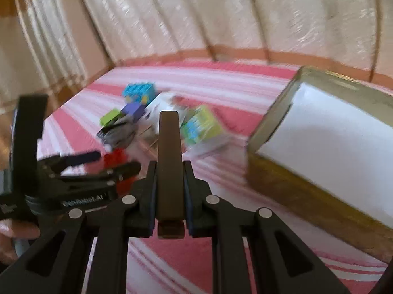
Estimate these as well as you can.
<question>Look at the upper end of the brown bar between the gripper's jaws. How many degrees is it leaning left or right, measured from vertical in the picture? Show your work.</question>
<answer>Ends: upper (170,110); lower (169,239)
Result: Right by 1°.</answer>
